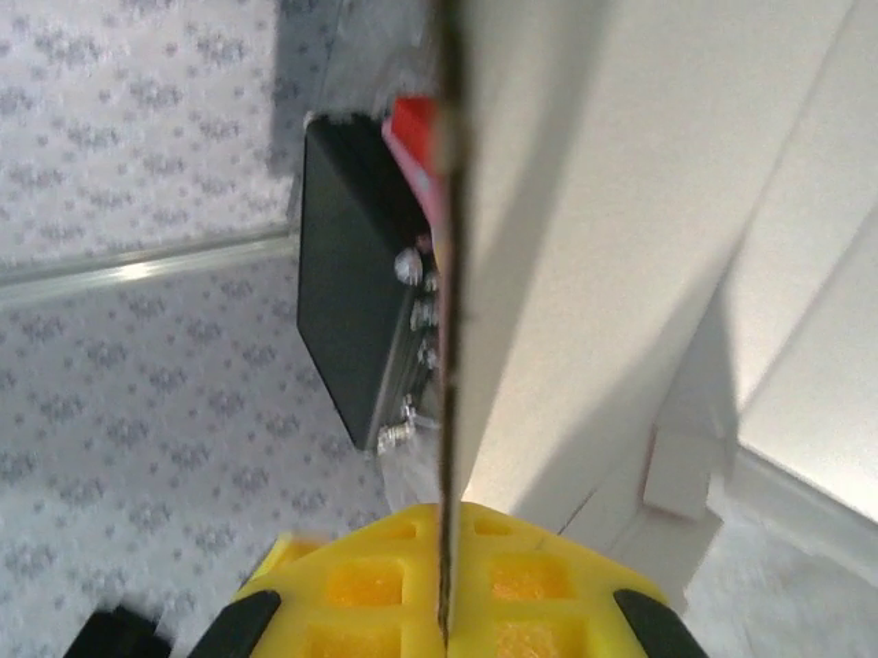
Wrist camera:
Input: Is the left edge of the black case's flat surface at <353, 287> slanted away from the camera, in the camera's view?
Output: yes
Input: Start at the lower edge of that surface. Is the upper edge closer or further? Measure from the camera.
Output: closer
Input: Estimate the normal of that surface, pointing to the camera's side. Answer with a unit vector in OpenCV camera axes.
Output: (-0.84, 0.26, -0.47)
